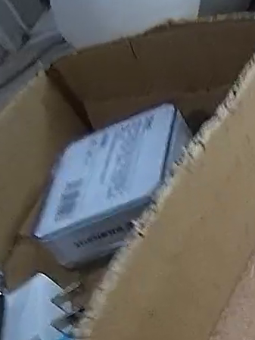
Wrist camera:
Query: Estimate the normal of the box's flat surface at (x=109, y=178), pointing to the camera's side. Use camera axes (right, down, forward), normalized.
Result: x=-0.52, y=-0.68, z=-0.52
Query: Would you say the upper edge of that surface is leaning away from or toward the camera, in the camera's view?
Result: Away from the camera
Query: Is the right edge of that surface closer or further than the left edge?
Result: Closer
